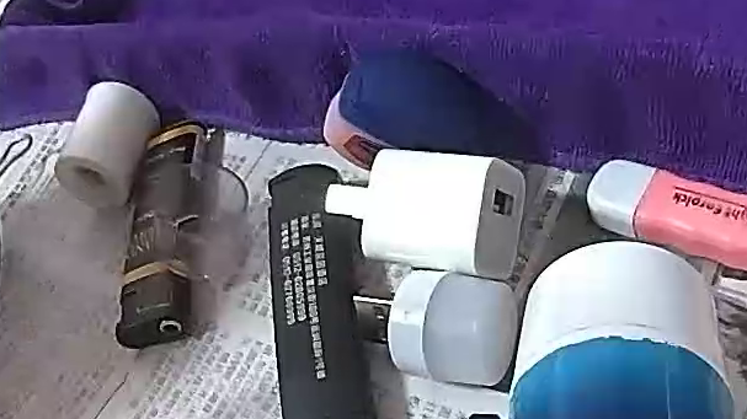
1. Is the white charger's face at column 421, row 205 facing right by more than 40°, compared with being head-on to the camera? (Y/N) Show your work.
Normal (right, down, forward): (-0.47, -0.29, -0.83)
Result: N
